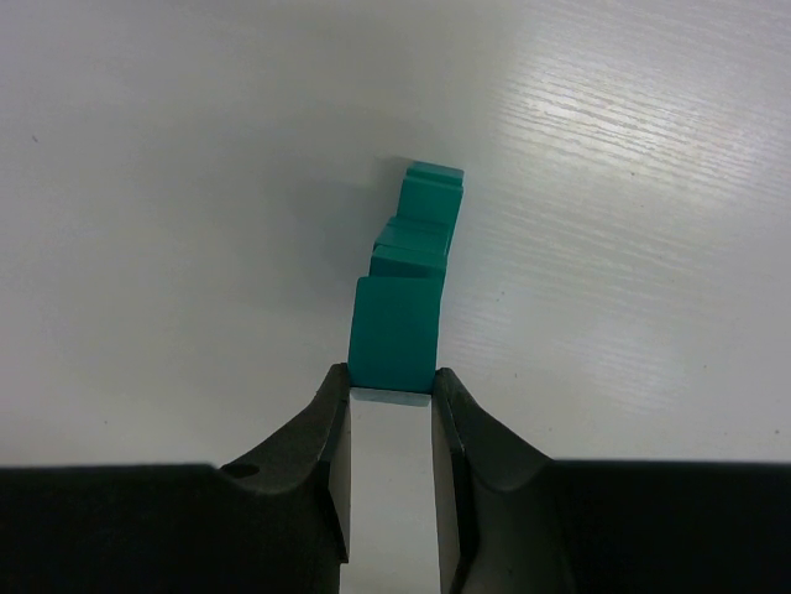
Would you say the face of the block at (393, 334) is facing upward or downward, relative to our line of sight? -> upward
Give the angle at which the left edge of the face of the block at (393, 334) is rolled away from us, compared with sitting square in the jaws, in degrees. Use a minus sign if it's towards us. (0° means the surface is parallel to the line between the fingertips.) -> 1
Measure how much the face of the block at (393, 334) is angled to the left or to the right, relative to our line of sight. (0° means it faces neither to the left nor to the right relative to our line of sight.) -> to the left by 2°
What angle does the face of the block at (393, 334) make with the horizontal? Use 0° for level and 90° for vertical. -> 42°
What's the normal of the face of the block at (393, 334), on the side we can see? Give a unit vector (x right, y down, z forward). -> x=-0.03, y=-0.32, z=-0.95
